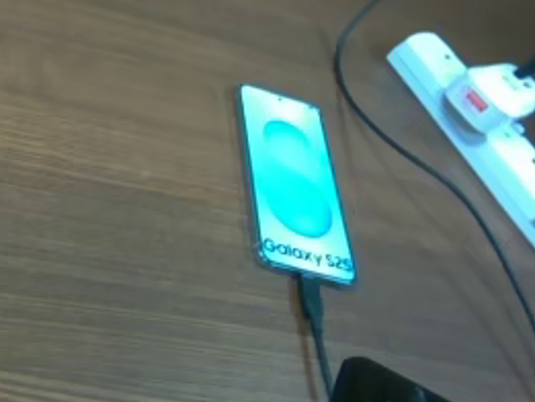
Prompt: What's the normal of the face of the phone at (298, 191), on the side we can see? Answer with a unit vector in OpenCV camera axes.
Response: [0.56, -0.49, -0.66]

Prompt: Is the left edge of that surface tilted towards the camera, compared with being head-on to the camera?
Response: yes

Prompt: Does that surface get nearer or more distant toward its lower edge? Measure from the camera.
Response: nearer

